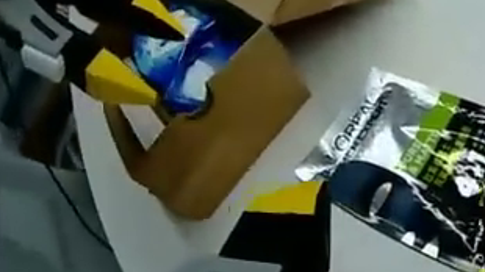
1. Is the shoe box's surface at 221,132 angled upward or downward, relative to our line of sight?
down
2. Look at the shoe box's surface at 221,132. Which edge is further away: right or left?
the right edge
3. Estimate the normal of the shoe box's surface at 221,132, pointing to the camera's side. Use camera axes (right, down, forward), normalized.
[0.52, 0.50, -0.69]
